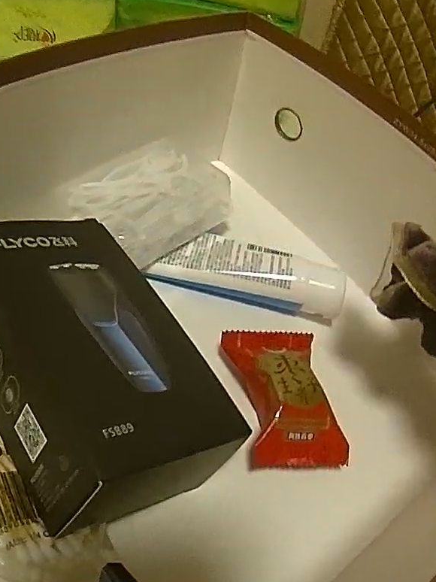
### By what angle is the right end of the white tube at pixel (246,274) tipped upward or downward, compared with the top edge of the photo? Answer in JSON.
{"direction": "down", "degrees": 13}

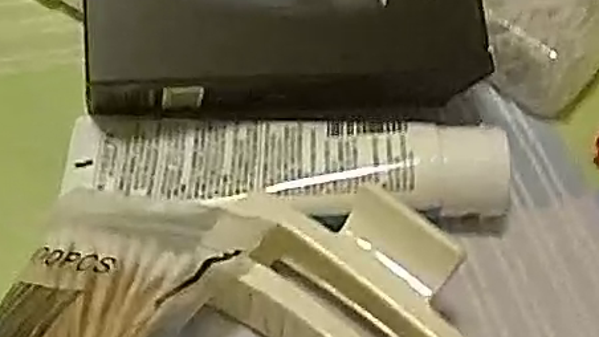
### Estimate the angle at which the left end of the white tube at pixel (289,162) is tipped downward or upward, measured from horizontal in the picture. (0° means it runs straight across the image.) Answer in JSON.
{"direction": "up", "degrees": 1}

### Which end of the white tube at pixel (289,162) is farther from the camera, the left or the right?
the left end

